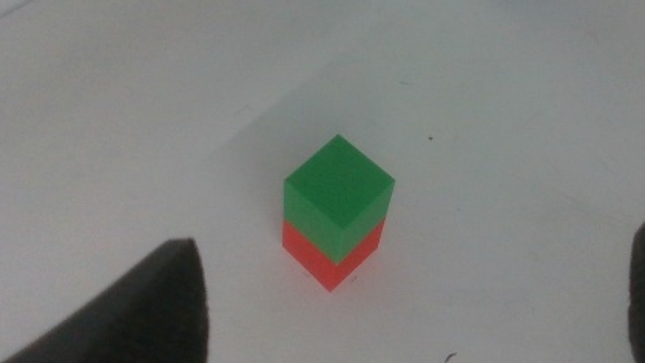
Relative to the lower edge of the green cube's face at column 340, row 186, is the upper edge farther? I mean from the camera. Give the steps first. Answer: Normal (right, down, forward): (0.05, -0.42, -0.90)
Result: Yes.
